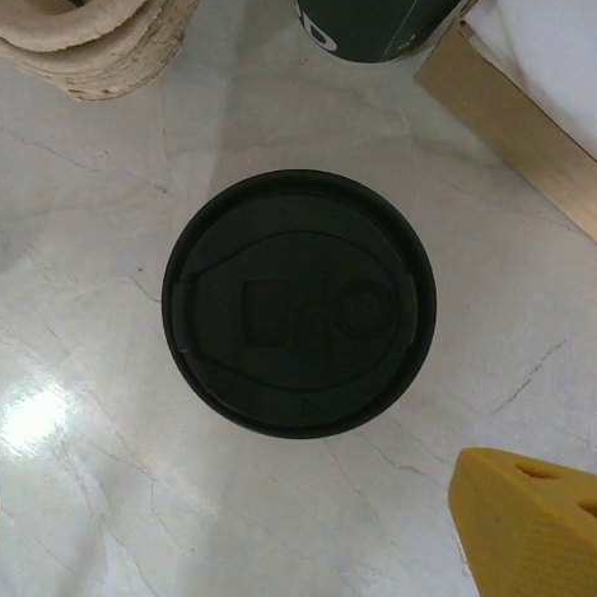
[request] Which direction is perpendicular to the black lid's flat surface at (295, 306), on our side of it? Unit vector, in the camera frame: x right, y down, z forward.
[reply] [-0.01, 0.11, -0.99]
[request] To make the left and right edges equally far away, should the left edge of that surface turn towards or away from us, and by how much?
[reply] turn it 1° towards us
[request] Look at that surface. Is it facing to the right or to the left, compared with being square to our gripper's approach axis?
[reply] to the left
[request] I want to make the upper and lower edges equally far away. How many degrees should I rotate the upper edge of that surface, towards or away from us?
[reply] turn it 7° away from us
